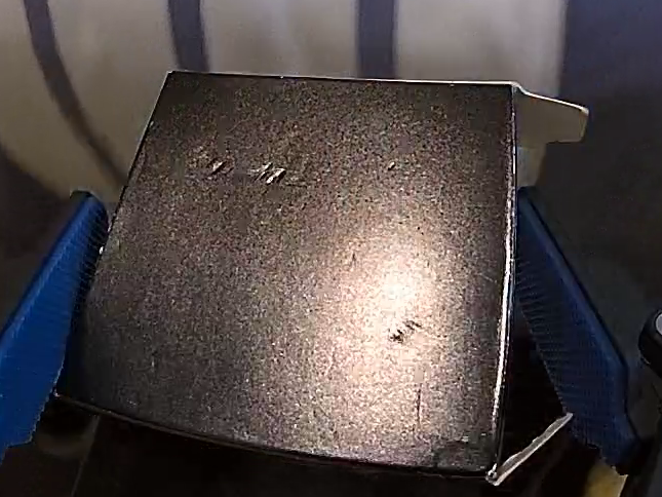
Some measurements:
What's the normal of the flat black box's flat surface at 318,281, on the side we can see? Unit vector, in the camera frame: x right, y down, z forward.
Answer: x=-0.11, y=-0.44, z=-0.89
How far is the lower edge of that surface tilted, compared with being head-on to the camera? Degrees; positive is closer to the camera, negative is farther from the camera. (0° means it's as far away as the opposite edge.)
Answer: 23
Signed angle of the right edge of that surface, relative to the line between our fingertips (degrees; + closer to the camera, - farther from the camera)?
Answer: 9
